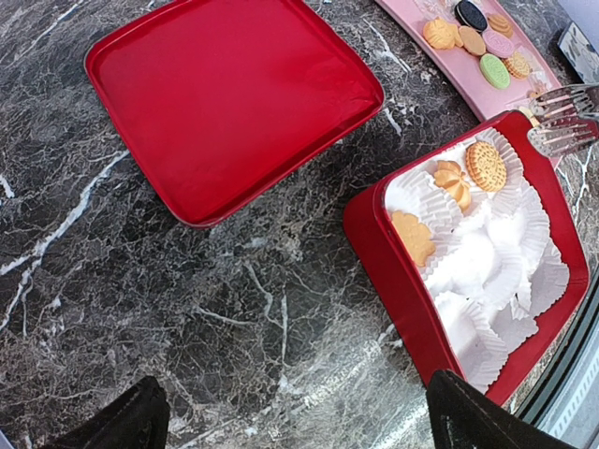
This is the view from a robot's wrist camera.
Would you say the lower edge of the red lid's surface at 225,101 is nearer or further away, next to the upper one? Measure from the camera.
Nearer.
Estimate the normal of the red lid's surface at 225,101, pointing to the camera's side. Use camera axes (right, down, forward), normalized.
x=0.21, y=-0.15, z=-0.97
